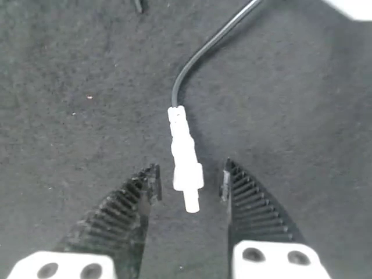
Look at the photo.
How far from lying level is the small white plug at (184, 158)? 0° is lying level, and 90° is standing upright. 25°
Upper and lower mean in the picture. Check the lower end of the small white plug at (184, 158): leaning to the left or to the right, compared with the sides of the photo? right
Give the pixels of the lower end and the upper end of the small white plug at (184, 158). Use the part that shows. (193, 212) and (176, 106)
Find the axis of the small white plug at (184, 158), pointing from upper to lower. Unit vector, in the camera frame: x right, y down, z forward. x=0.16, y=0.99, z=0.01
